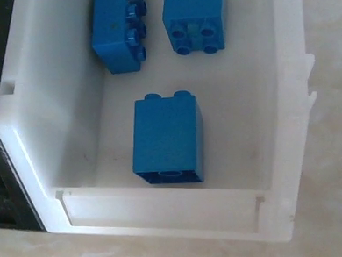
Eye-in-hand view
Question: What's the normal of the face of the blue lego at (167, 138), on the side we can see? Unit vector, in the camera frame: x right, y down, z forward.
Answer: x=-0.23, y=-0.33, z=-0.92

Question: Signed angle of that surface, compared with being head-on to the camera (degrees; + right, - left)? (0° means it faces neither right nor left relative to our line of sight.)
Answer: -14

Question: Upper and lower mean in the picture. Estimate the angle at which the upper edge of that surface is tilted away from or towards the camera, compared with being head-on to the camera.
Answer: away by 18°

